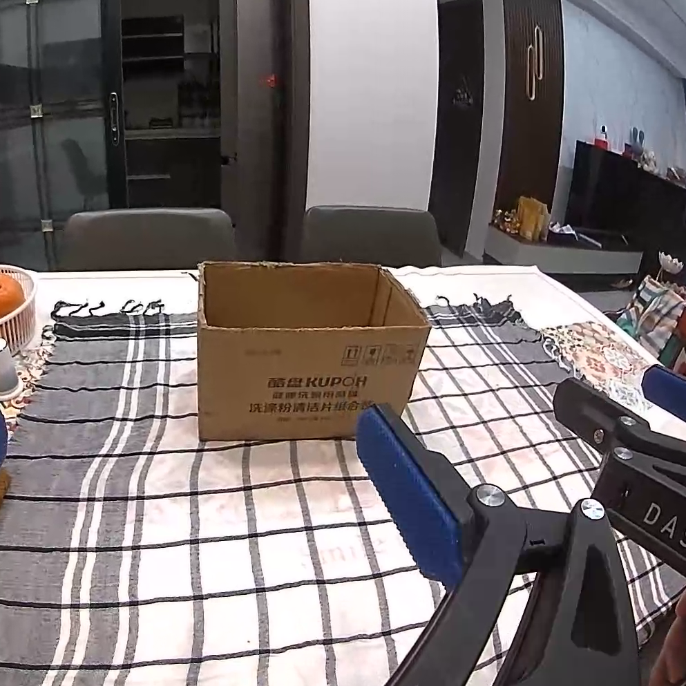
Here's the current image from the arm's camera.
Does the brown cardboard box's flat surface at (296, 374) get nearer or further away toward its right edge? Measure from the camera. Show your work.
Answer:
Normal (right, down, forward): x=0.25, y=0.57, z=-0.78
Result: further away
